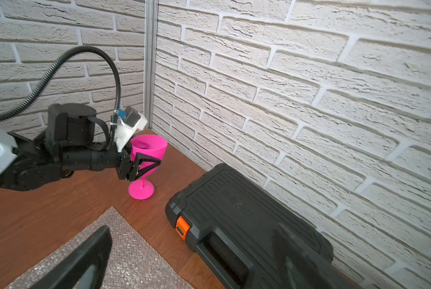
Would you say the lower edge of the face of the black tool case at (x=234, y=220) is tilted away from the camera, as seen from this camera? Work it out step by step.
Normal (right, down, forward): x=0.25, y=-0.82, z=-0.52
Result: no
